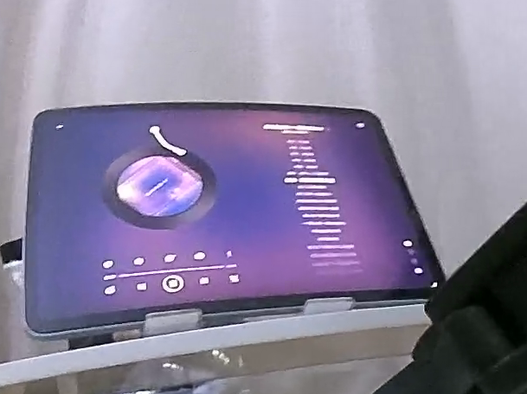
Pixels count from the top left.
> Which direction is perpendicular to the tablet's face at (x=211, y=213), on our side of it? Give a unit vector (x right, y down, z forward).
x=0.21, y=-0.69, z=-0.69
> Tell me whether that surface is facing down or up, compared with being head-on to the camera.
Up.
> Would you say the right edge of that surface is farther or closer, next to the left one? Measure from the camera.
Farther.
